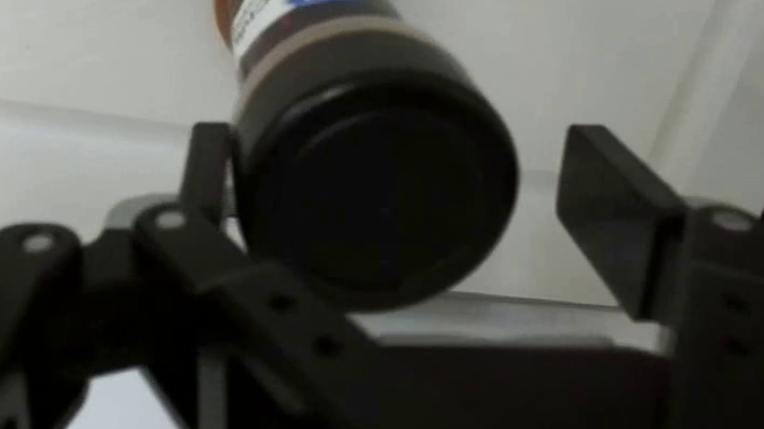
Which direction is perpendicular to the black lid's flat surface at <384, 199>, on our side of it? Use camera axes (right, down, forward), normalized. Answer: [0.25, 0.52, -0.82]
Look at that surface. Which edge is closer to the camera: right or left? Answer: left
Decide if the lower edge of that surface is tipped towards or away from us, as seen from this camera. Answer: away
